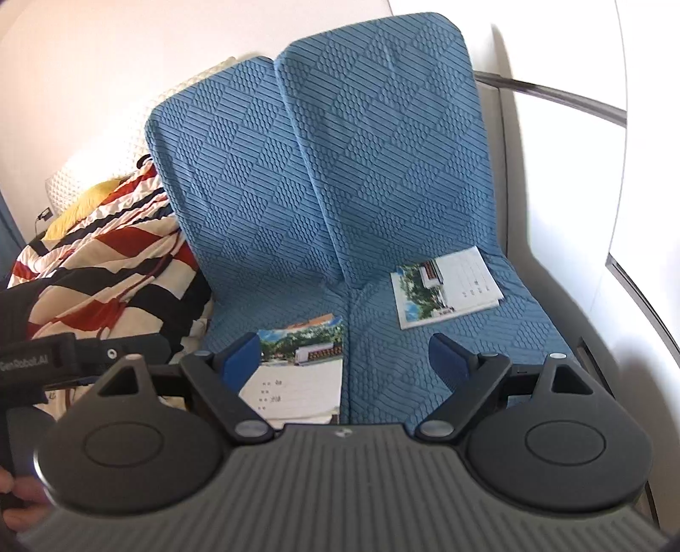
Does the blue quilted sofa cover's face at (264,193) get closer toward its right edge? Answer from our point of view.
yes
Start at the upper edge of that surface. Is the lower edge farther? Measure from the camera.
yes
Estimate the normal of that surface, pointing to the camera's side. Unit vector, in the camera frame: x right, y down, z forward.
(-0.11, 0.56, -0.82)
